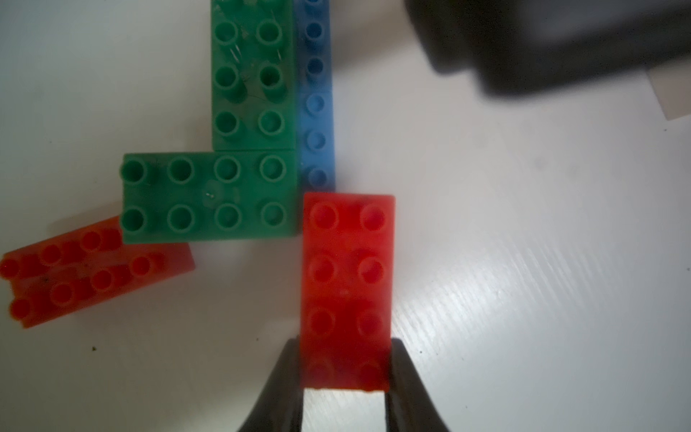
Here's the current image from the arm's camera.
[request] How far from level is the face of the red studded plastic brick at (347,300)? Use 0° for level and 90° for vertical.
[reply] 2 deg
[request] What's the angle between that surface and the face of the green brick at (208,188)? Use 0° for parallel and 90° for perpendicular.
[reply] 4 deg
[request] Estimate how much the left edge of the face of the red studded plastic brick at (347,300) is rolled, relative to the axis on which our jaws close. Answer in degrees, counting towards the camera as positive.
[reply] 2
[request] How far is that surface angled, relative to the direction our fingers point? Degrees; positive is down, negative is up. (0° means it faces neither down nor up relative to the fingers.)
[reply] -30
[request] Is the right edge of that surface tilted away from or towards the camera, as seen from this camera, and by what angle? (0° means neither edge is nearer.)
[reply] Away from the camera by 3 deg
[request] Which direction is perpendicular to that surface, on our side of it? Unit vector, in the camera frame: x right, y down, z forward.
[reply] (0.04, -0.06, -1.00)
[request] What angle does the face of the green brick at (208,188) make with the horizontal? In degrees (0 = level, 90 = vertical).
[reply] 2 deg
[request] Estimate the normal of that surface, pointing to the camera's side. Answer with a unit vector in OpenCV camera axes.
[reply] (0.08, -0.01, -1.00)
